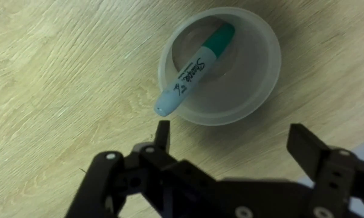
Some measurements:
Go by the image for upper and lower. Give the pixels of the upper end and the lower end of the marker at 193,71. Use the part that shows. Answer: 230,24 and 159,115
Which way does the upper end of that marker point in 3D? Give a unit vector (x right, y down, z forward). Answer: [0.57, -0.76, 0.31]
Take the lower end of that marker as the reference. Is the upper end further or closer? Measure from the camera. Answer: Further.
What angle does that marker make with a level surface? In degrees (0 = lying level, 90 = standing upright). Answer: 35°.
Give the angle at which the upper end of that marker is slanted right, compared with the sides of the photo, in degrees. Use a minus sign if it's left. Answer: 38
